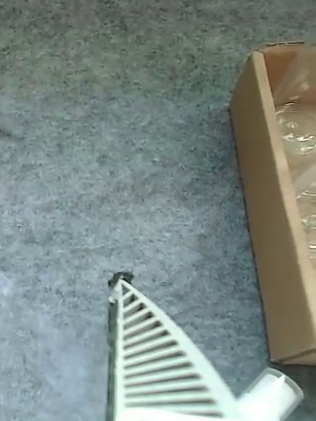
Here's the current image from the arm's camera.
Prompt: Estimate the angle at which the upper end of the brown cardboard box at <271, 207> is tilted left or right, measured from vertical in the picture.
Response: Left by 12°

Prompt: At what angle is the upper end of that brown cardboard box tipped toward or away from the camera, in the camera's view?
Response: Away by 31°

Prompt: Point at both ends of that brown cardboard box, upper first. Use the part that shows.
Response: <238, 55> and <303, 364>

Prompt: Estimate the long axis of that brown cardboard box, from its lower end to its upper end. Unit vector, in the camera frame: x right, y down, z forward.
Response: [-0.07, -0.87, 0.50]

